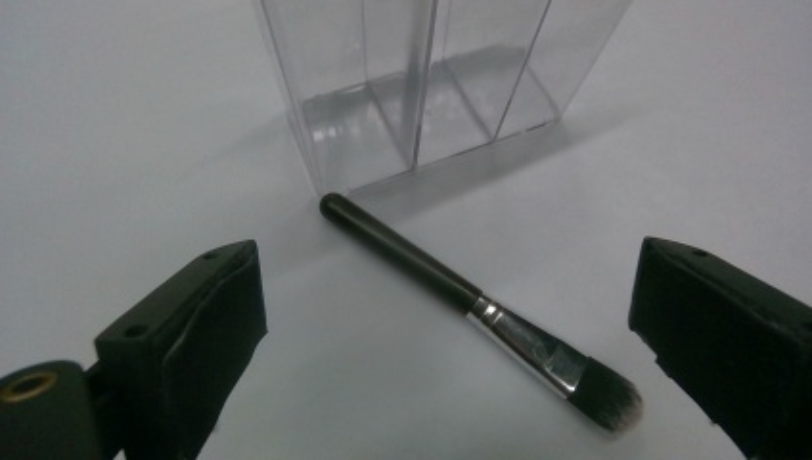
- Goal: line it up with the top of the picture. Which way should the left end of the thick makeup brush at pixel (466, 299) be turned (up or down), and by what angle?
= Turn it 35 deg down.
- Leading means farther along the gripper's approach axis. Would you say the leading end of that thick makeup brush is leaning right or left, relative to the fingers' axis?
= Left.
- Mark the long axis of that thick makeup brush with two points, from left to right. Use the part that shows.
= (323, 197) and (637, 420)
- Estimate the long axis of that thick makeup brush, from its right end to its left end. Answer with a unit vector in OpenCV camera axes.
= [-0.81, -0.56, 0.20]
